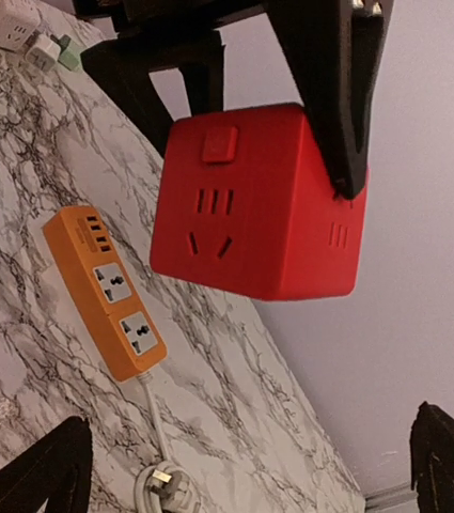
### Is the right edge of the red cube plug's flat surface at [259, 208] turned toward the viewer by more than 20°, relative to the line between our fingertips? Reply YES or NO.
YES

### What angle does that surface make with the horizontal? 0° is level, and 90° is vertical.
83°

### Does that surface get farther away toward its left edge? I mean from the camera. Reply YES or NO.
YES

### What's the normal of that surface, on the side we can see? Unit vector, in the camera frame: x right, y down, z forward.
x=-0.58, y=-0.05, z=-0.81

